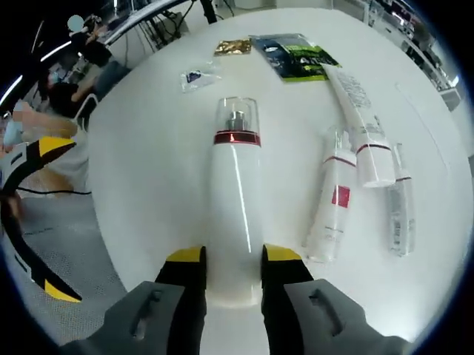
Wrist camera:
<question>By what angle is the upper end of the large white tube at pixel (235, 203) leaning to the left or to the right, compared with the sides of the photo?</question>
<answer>1° right.</answer>
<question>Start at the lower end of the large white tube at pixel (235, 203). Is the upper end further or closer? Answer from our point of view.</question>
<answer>Further.</answer>
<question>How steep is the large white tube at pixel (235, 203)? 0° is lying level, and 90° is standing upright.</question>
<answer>1°.</answer>
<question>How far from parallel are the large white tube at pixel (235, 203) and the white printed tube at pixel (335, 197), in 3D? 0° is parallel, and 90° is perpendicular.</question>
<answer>17°.</answer>
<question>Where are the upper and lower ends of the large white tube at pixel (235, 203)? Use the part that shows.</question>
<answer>(237, 97) and (233, 307)</answer>
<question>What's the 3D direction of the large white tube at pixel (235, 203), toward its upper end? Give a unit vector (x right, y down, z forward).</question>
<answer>x=0.02, y=-0.96, z=0.27</answer>
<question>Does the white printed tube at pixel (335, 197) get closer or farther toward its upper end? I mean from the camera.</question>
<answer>Farther.</answer>
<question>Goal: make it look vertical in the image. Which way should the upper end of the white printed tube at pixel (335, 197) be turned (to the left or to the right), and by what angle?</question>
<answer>Turn it 10° left.</answer>
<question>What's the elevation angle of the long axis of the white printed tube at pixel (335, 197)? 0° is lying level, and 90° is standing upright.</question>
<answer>1°.</answer>
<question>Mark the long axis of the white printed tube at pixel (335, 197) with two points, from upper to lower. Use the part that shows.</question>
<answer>(340, 131) and (318, 262)</answer>
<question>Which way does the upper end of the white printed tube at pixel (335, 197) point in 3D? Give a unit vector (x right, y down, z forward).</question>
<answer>x=0.30, y=-0.93, z=0.22</answer>
